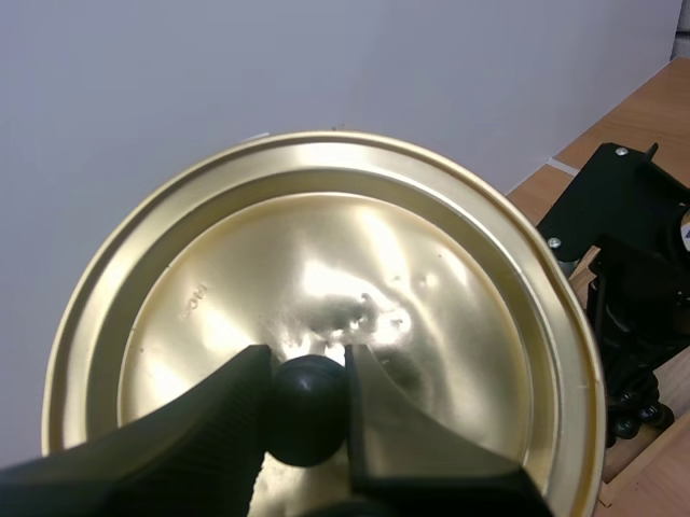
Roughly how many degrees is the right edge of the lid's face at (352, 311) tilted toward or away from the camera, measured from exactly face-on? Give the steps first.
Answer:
Normal (right, down, forward): (-0.09, -0.15, -0.98)
Result: Toward by 4 degrees
